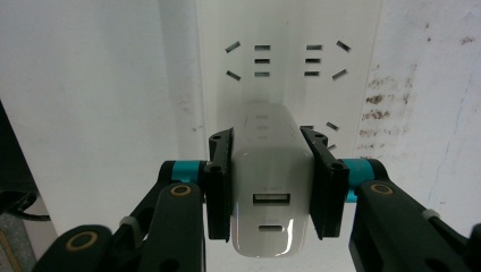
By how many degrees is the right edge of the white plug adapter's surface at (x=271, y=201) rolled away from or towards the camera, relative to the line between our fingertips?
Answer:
Away from the camera by 1 deg.
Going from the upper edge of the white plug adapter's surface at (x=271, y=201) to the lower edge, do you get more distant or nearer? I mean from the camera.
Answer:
More distant.
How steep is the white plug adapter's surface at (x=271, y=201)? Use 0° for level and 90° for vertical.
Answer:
3 deg.
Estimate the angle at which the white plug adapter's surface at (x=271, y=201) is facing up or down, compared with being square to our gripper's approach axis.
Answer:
Down by 2 deg.
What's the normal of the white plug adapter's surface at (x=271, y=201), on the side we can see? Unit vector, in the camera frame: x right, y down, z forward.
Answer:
[0.02, 0.34, -0.94]
